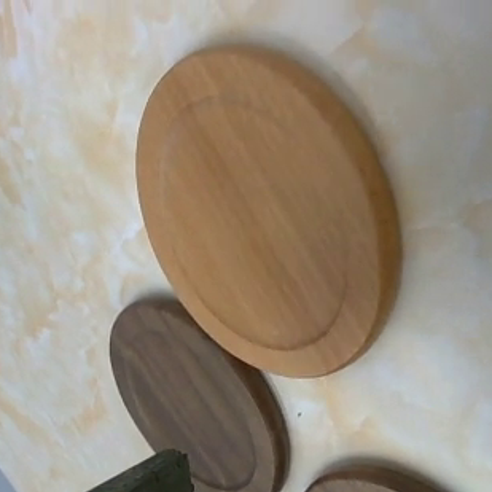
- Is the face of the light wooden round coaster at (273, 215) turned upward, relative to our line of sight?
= nope
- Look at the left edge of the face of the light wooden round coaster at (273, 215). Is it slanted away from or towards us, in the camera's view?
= away
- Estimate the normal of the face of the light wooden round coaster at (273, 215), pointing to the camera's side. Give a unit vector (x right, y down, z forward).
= [-0.70, 0.32, -0.64]
